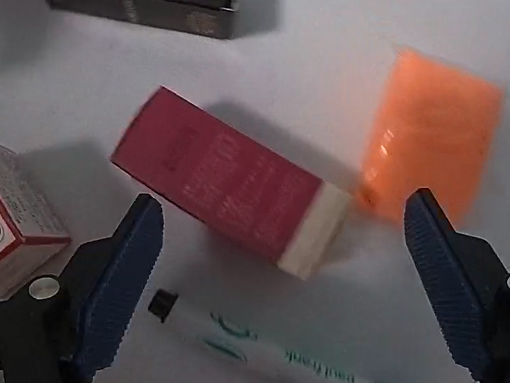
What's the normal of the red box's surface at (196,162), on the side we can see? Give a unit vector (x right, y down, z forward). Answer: x=0.08, y=-0.15, z=-0.99
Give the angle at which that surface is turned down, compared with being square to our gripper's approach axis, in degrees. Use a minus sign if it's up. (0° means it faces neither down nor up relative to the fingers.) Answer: -37
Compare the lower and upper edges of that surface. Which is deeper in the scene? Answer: upper
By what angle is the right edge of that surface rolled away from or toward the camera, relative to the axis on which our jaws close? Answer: away by 8 degrees
